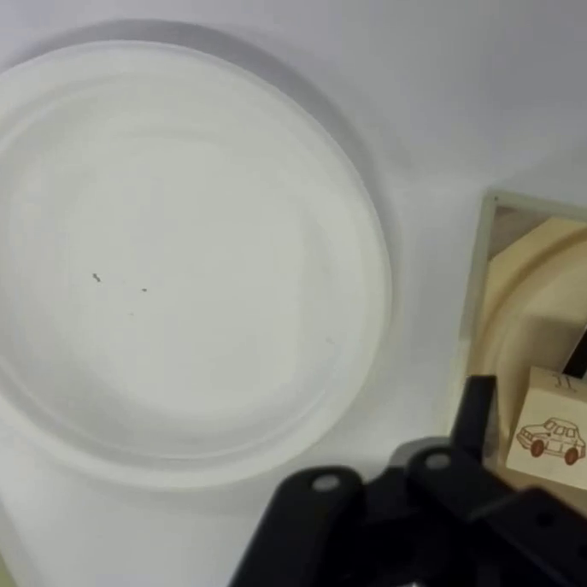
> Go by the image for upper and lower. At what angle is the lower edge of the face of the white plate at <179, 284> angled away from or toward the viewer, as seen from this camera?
13 deg away
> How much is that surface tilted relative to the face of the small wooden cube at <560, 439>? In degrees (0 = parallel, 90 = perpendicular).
5 deg
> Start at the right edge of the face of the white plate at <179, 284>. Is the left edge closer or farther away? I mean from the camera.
Farther away
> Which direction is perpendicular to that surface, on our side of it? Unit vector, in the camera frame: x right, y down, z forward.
x=-0.34, y=0.21, z=-0.91
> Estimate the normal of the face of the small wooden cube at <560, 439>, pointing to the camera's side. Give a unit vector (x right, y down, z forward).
x=-0.40, y=0.17, z=-0.90
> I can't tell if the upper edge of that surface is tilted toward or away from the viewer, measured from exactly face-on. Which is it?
Toward
